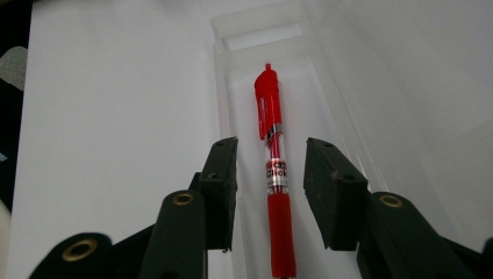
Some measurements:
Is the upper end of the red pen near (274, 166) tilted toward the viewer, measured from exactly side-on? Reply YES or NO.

NO

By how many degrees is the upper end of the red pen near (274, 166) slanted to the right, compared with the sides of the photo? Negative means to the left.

-6

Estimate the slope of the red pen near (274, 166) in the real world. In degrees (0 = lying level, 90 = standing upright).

0°

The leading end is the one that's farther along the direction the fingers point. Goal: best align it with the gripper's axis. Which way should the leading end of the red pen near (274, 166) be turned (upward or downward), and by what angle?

turn it downward by 43°

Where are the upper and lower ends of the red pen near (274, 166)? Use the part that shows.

(263, 64) and (286, 278)

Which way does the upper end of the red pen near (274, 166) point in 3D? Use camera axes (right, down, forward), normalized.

x=-0.04, y=-0.88, z=0.48

